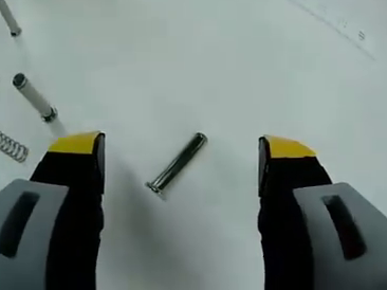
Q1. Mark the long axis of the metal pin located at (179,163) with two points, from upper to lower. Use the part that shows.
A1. (204,134) and (153,191)

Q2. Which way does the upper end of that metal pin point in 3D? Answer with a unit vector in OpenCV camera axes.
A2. (0.61, -0.76, 0.21)

